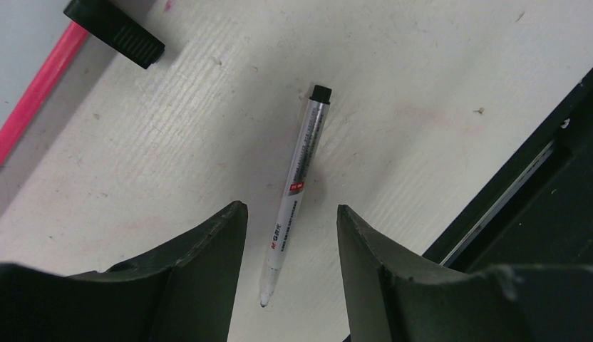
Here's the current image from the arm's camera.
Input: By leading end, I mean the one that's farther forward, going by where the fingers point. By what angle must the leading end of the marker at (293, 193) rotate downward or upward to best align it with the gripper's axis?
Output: turn it down by 56 degrees
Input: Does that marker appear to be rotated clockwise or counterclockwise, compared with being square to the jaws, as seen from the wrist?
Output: CW
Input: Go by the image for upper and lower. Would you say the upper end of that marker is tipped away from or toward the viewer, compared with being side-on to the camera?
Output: toward
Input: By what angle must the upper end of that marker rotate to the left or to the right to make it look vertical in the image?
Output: turn it left by 16 degrees
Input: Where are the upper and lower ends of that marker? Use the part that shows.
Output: (323, 86) and (261, 306)
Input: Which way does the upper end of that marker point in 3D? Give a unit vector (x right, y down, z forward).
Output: [0.26, -0.93, -0.27]
